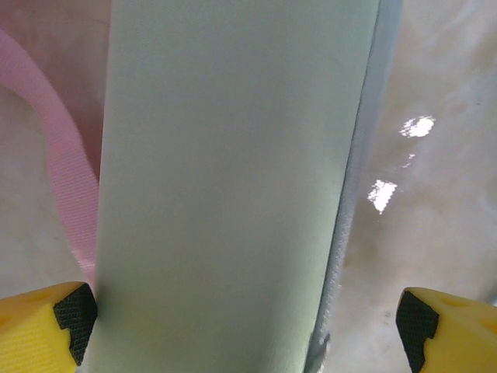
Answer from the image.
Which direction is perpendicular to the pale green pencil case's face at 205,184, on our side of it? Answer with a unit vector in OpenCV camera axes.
(-0.07, 0.13, -0.99)
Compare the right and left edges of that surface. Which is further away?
left
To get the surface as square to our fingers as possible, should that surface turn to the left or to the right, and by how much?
turn it 5 degrees right
